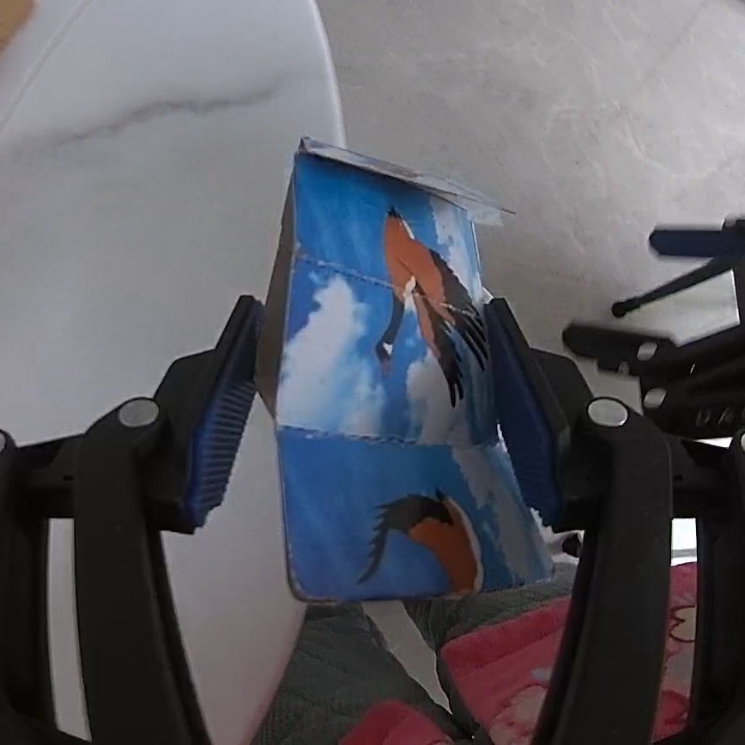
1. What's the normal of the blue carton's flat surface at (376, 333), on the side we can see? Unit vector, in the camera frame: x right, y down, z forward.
x=0.44, y=-0.22, z=-0.87
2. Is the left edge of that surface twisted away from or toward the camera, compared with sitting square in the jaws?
Toward.
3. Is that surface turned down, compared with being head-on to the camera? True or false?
False.
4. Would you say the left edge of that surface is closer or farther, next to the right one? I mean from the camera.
Closer.
